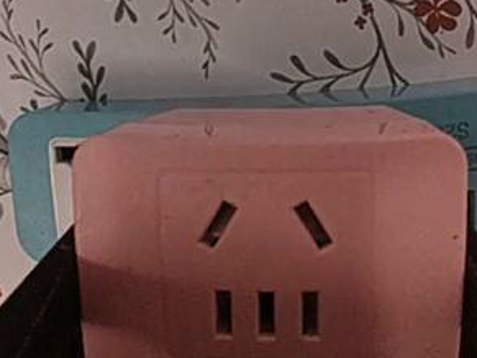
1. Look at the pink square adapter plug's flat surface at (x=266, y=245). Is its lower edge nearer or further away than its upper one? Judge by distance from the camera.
Further away.
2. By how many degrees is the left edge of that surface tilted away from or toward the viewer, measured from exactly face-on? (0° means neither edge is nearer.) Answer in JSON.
{"direction": "away", "degrees": 4}
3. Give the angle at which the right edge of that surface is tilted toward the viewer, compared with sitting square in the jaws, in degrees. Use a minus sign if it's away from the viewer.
4
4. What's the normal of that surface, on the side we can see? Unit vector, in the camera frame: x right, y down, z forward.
[-0.12, 0.17, -0.98]
